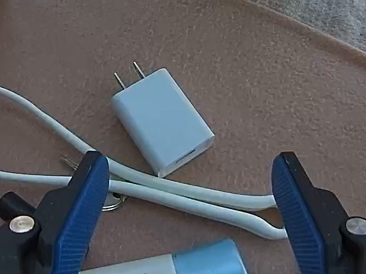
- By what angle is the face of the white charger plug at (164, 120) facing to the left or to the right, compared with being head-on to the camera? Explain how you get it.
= Normal (right, down, forward): [0.05, -0.31, -0.95]
Result: 0°
